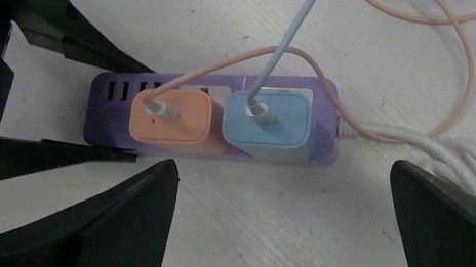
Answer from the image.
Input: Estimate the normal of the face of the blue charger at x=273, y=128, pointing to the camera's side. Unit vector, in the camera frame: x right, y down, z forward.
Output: [-0.35, -0.10, -0.93]
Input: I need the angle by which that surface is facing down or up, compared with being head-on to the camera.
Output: up by 7 degrees
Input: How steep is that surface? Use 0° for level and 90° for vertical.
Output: 4 degrees
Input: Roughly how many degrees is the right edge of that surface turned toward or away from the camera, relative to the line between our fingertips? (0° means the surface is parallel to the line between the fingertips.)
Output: toward by 13 degrees
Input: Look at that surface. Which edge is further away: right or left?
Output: left
